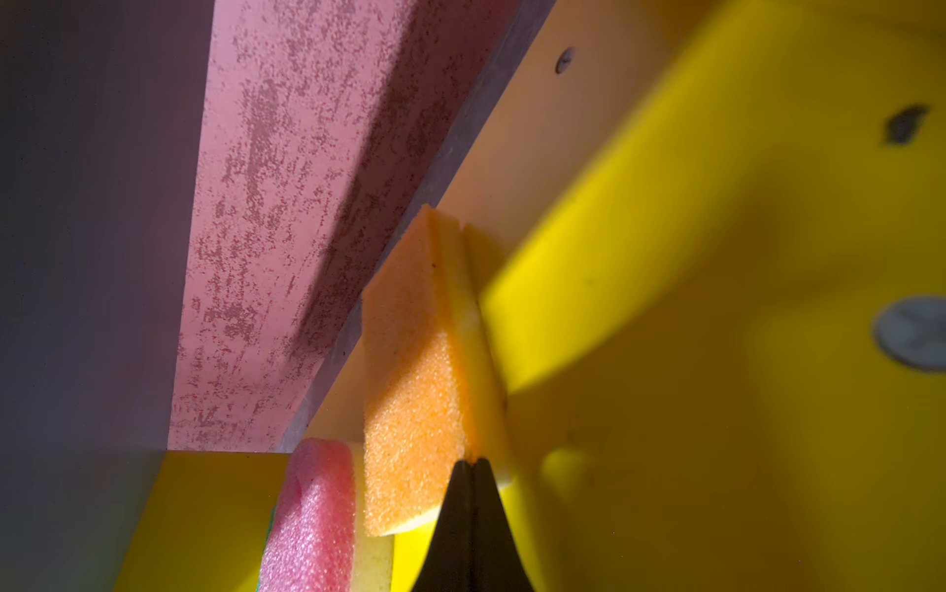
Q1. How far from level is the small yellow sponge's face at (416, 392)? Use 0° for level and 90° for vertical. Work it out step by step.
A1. Normal (right, down, forward): x=-0.74, y=-0.22, z=-0.63
Up: x=-0.81, y=-0.23, z=-0.54
Result: 7°

